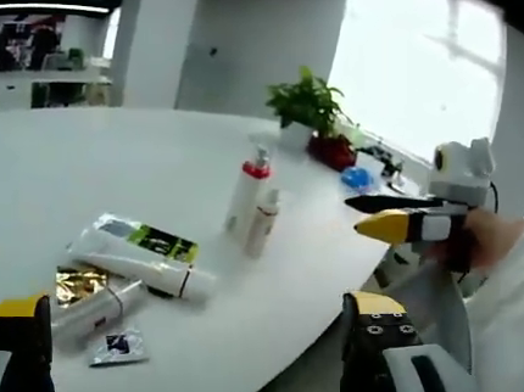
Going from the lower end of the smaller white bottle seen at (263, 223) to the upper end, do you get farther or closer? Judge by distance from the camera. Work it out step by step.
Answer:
Ends: upper (275, 188); lower (249, 256)
Axis, lower to upper (right, down, forward): (0.30, -0.88, -0.37)
Result: closer
